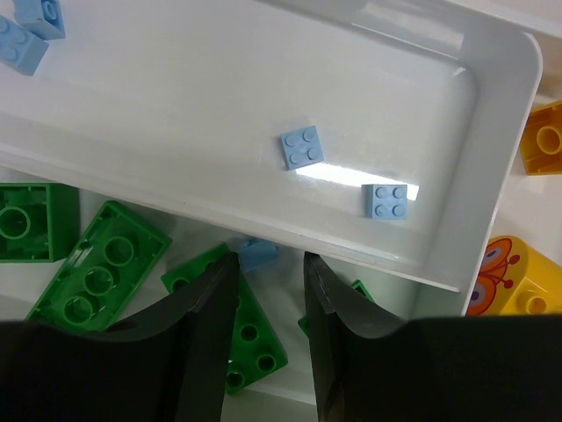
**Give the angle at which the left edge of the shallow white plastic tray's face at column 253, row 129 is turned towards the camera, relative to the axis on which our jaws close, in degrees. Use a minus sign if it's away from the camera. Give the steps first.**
Normal (right, down, forward): x=0.06, y=0.07, z=-1.00
Line between the fingertips: x=1.00, y=-0.01, z=-0.01
Result: 4

